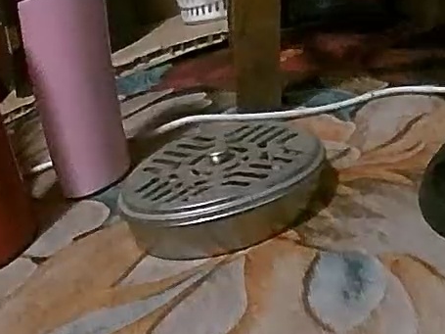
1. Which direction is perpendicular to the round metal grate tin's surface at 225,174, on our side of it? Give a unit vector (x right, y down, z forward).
x=-0.18, y=-0.89, z=-0.42
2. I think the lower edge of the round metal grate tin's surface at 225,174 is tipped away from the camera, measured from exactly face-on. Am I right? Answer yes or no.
no
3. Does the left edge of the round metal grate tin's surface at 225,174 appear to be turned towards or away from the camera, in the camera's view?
away
